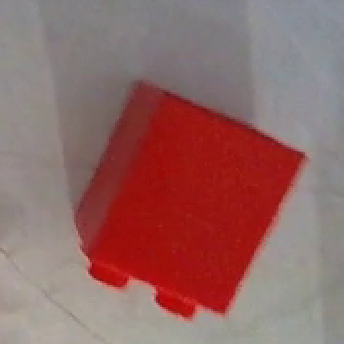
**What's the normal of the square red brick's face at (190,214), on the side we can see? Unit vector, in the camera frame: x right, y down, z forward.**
[0.18, 0.20, -0.96]

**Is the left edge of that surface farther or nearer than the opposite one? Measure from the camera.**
nearer

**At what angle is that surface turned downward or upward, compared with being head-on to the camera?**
15 deg downward

